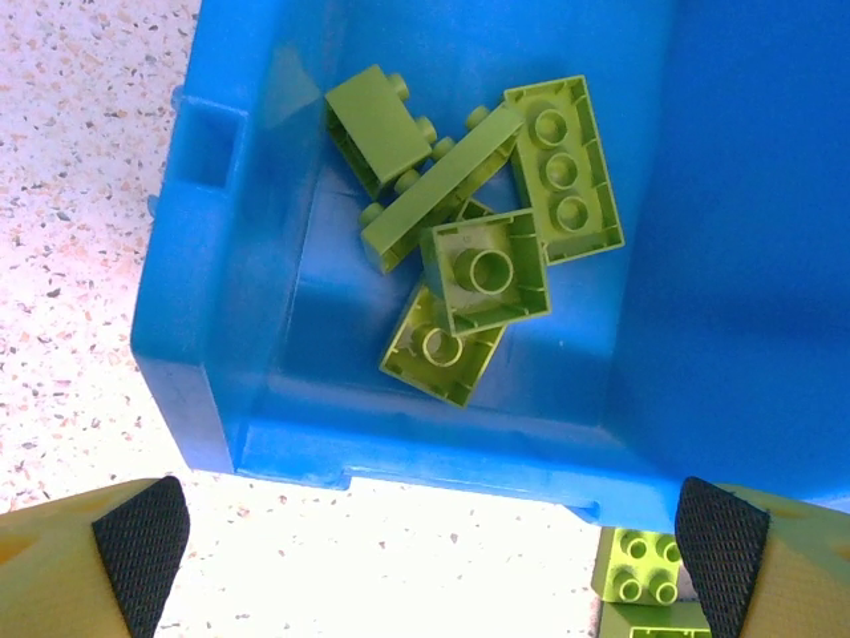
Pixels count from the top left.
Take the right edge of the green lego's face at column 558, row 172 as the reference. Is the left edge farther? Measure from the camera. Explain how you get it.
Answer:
Normal (right, down, forward): x=0.14, y=0.03, z=-0.99
Result: No
